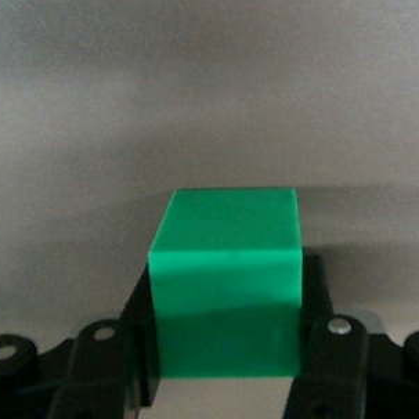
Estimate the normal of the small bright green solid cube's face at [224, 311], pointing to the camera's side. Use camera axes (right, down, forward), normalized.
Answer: (-0.12, 0.40, -0.91)
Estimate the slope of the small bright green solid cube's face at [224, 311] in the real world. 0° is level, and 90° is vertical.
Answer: 3°
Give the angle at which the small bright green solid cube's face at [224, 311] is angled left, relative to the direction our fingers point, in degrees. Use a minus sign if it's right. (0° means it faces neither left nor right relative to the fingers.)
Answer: 2
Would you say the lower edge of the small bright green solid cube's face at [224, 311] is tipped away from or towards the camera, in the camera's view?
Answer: away
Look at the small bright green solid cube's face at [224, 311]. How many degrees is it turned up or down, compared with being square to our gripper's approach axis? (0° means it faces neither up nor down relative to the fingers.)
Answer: down by 4°
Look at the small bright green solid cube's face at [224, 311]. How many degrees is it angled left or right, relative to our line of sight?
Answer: left by 6°
